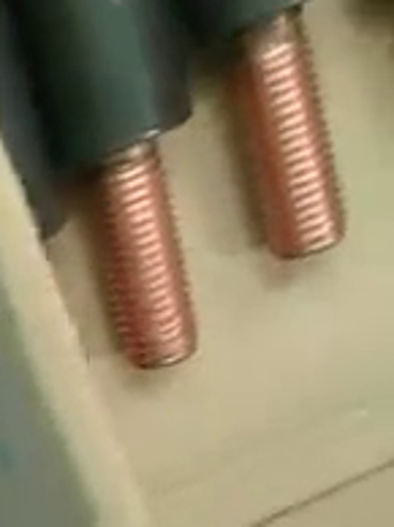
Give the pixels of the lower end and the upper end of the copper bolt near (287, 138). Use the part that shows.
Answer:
(307, 254) and (266, 18)
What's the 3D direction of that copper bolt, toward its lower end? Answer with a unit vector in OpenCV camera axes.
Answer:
[0.23, 0.94, 0.27]
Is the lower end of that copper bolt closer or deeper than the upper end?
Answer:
Deeper.
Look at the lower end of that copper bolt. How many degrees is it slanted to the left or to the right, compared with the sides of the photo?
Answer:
To the right by 10 deg.
